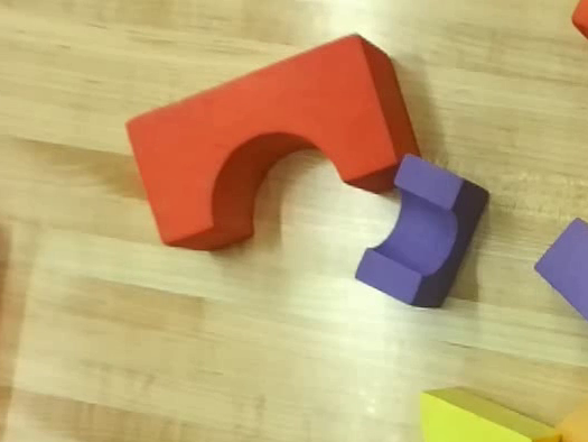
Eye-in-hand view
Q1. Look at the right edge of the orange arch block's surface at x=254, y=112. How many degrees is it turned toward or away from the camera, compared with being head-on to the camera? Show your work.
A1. Normal (right, down, forward): x=-0.55, y=-0.08, z=-0.83
Result: 35° toward the camera

